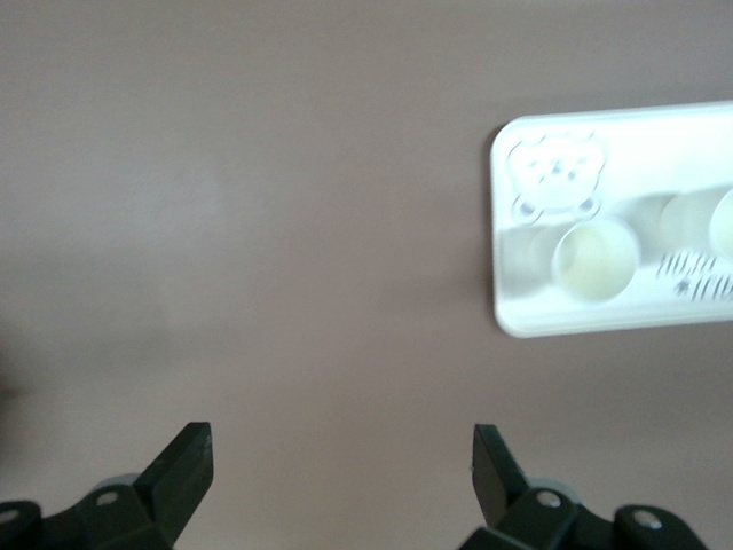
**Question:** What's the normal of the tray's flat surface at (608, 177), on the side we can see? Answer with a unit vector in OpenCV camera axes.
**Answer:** (0.03, 0.15, -0.99)

